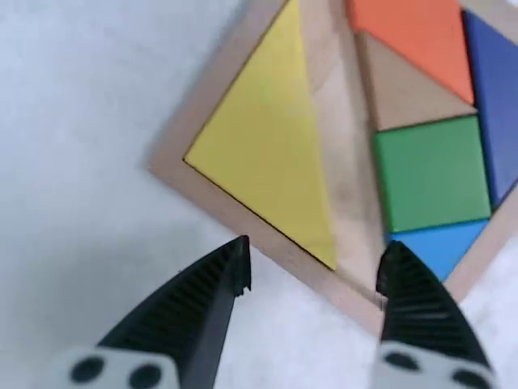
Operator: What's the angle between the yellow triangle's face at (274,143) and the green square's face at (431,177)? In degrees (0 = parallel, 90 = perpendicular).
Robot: 2°
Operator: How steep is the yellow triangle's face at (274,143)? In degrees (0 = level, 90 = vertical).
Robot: 1°
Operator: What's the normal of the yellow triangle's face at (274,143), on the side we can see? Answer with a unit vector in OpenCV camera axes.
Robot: x=-0.03, y=0.07, z=-1.00
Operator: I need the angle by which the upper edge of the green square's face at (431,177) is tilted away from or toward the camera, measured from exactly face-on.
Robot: 1° toward
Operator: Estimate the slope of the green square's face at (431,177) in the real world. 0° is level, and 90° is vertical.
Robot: 1°
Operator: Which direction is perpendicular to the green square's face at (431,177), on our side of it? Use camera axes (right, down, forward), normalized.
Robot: x=-0.07, y=0.07, z=-1.00
